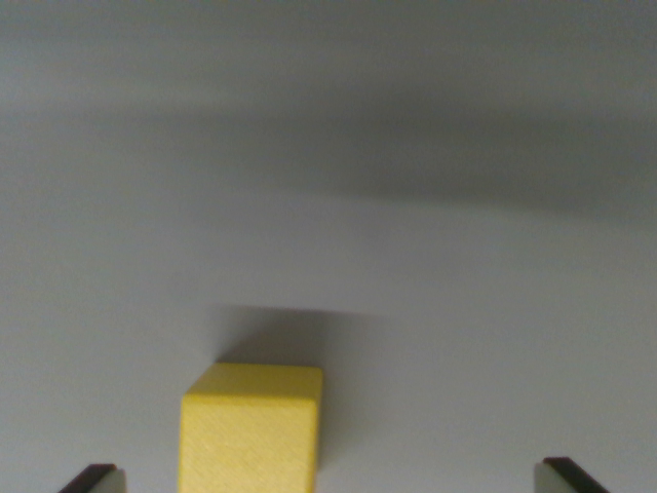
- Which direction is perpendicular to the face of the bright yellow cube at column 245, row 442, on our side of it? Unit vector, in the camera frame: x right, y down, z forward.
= [0.02, 0.03, -1.00]
